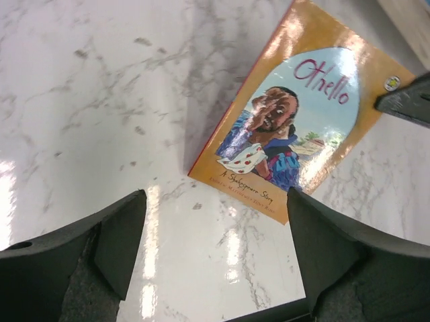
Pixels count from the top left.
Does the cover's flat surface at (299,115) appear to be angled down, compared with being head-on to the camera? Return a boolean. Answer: true
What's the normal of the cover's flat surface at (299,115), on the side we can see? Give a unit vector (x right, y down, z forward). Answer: x=-0.05, y=0.40, z=-0.92
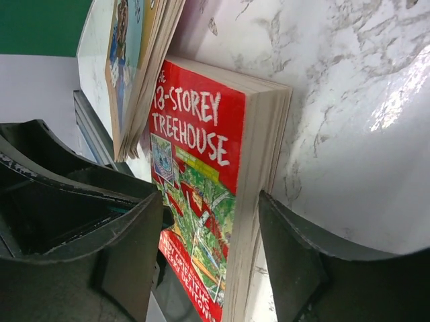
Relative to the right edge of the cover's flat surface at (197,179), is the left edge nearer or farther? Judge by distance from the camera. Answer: farther
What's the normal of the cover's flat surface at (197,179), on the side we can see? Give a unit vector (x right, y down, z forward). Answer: x=-0.84, y=0.20, z=-0.50
